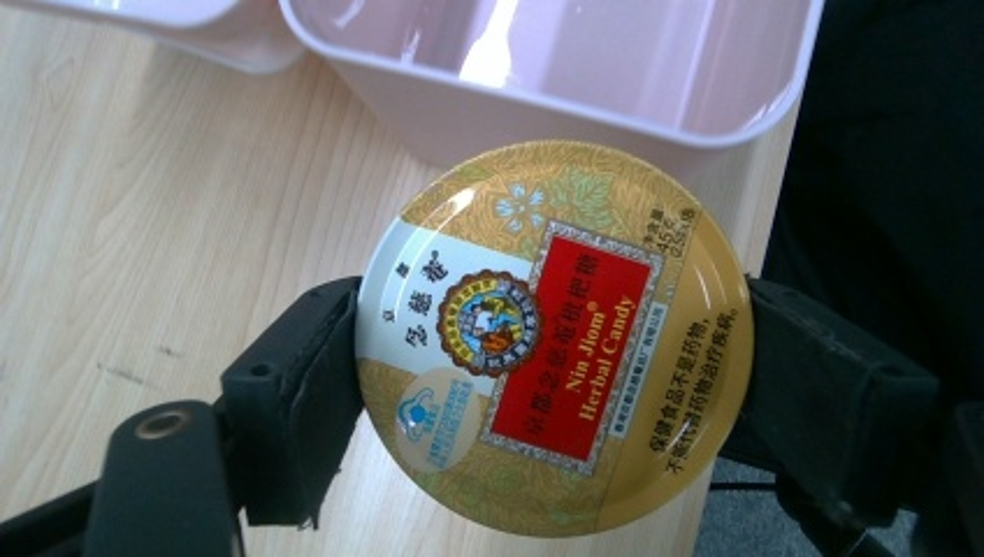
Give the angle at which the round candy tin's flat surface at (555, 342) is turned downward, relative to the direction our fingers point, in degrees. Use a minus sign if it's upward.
-13
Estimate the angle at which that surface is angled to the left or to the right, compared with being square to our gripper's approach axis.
2° to the left
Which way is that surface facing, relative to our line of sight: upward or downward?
Downward
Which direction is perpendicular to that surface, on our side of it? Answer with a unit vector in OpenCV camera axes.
[-0.04, 0.07, -1.00]
